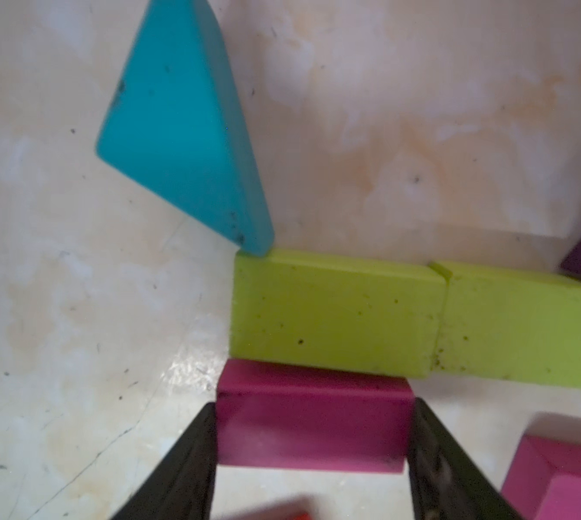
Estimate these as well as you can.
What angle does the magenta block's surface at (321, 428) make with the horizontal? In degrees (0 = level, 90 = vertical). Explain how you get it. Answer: Normal (right, down, forward): x=-0.03, y=0.22, z=-0.98
Up: x=-0.05, y=0.22, z=-0.97
Result: 1°.
